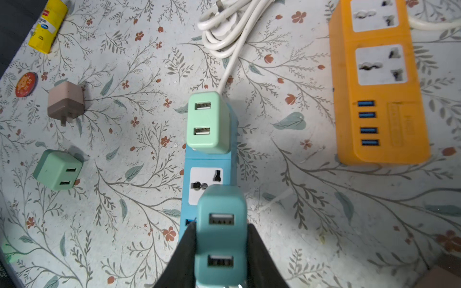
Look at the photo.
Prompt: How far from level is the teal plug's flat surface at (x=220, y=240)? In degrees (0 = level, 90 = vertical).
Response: 12 degrees

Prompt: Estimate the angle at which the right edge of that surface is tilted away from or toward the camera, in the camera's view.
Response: toward the camera by 4 degrees

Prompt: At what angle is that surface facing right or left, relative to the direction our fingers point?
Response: left by 5 degrees

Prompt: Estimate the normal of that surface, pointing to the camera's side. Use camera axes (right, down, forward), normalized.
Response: x=-0.01, y=-0.10, z=-0.99

